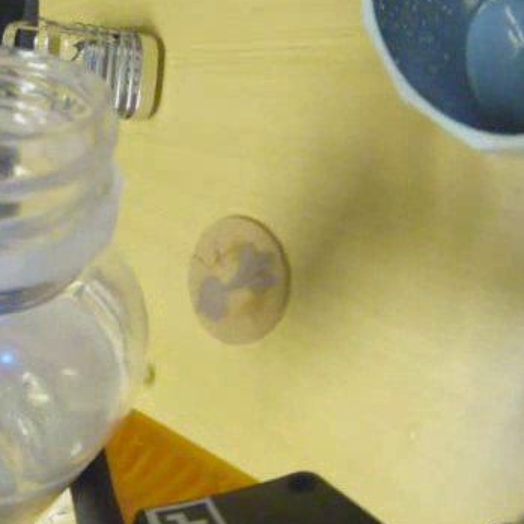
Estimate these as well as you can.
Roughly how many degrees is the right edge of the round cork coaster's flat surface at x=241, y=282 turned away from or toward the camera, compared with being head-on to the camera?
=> 41° toward the camera.
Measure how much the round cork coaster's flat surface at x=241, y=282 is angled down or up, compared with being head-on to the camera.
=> 8° down.
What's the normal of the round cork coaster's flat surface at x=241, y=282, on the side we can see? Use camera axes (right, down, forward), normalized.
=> (-0.62, 0.08, -0.78)
